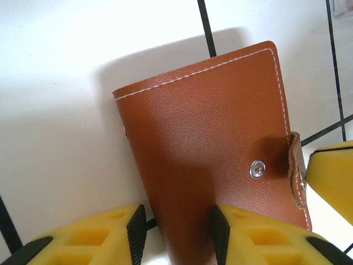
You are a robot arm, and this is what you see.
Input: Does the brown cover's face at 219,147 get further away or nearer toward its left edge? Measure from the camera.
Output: Nearer.
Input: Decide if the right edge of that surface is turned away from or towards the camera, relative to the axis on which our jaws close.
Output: Away.
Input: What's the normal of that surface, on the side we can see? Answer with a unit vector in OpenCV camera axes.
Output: [0.38, 0.07, -0.92]
